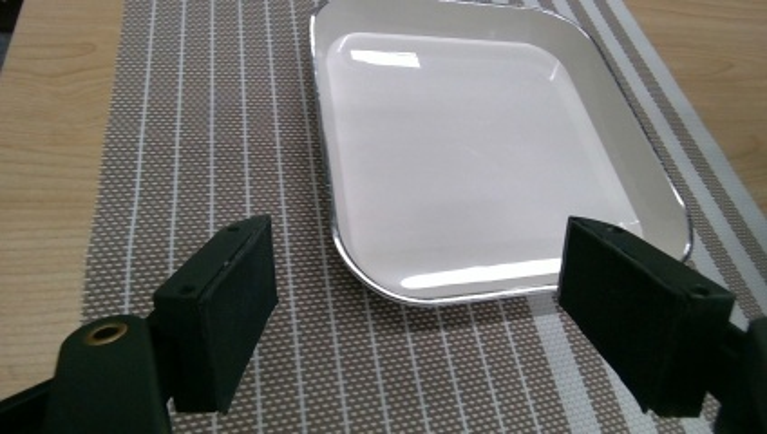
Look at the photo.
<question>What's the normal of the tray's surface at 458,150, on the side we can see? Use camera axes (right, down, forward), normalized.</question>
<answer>(0.21, -0.43, -0.88)</answer>
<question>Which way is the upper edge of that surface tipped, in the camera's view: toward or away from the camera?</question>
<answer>away</answer>
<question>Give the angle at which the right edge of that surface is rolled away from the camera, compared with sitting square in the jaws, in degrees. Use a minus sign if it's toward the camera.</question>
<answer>12</answer>
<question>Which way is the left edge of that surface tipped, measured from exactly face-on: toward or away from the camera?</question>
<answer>toward</answer>
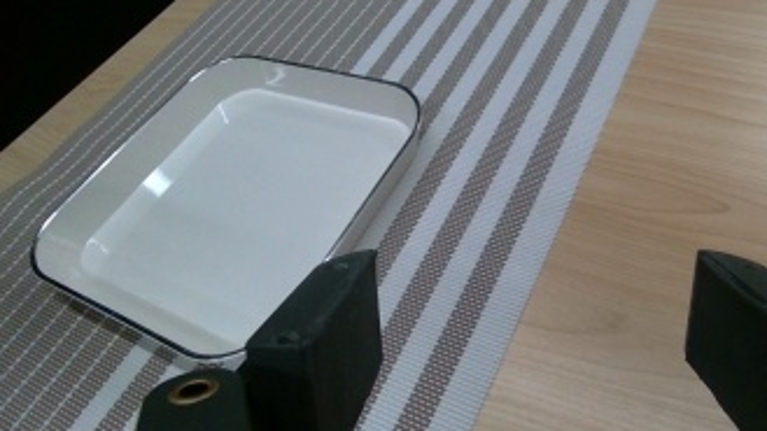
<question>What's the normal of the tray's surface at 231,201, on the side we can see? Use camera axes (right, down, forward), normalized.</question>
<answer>(-0.33, -0.57, -0.75)</answer>
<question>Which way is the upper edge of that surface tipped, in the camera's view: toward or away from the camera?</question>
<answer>away</answer>
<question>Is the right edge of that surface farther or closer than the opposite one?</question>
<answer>closer</answer>
